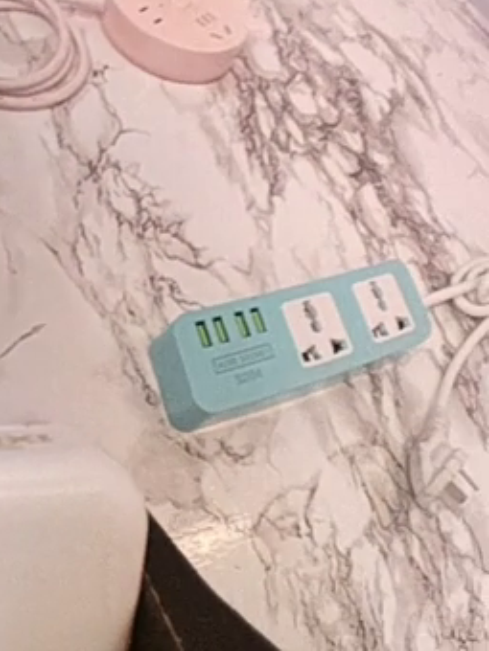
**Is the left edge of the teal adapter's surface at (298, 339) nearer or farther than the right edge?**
nearer

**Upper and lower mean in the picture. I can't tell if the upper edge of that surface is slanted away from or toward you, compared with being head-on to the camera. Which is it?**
away from me

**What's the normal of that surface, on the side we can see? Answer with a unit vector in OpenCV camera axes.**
x=0.45, y=-0.40, z=-0.80

